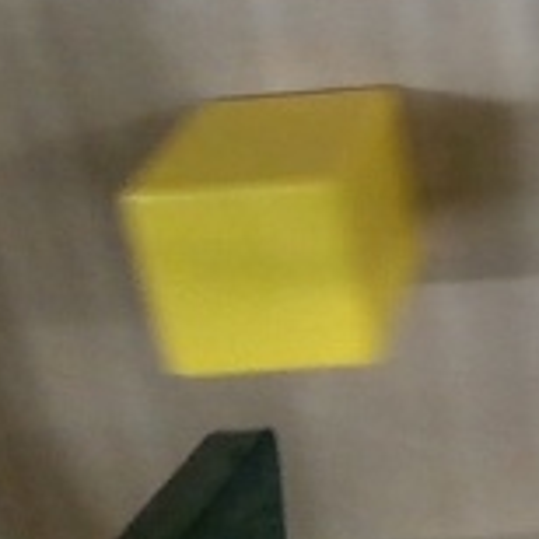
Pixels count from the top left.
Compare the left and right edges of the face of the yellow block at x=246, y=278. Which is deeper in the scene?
left
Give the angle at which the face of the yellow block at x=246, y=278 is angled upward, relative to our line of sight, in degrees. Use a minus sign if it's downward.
-33
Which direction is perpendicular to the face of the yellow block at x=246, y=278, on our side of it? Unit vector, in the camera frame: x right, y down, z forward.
[-0.35, 0.50, -0.79]
